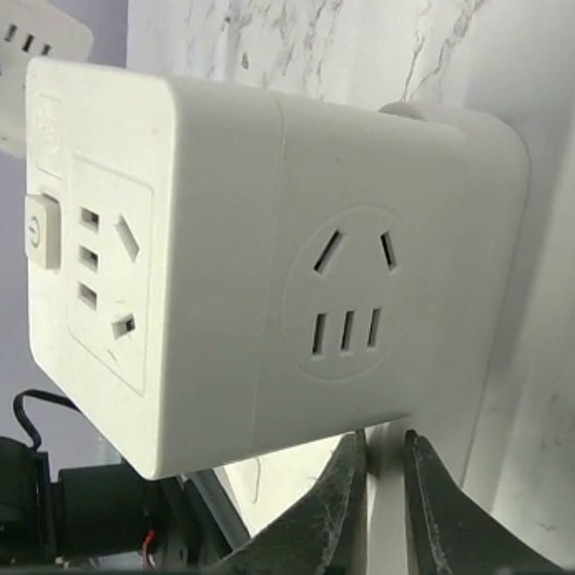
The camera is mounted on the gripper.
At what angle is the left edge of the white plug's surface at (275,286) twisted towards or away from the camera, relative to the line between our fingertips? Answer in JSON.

{"direction": "towards", "degrees": 42}

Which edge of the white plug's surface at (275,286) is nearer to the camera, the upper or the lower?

upper

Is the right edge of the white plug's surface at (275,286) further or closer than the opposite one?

further

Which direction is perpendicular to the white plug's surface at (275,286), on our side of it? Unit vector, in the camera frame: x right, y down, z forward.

[0.55, 0.31, -0.77]

